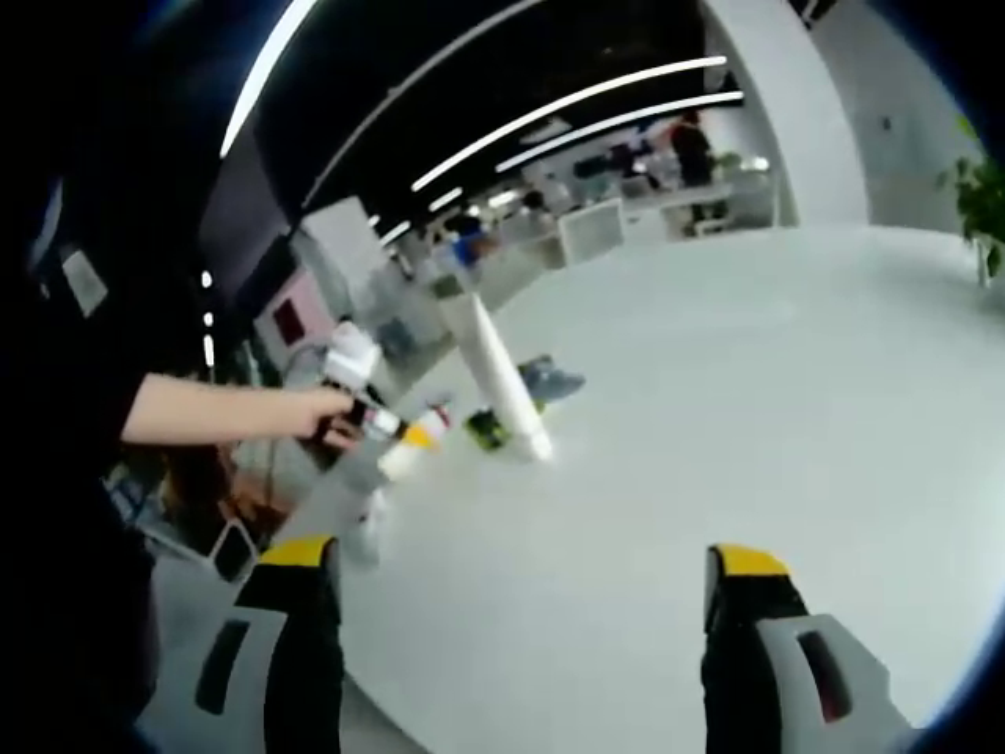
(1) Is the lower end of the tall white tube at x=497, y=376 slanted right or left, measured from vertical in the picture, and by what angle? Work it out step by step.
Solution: Ends: lower x=544, y=460; upper x=451, y=292
Result: 29° right
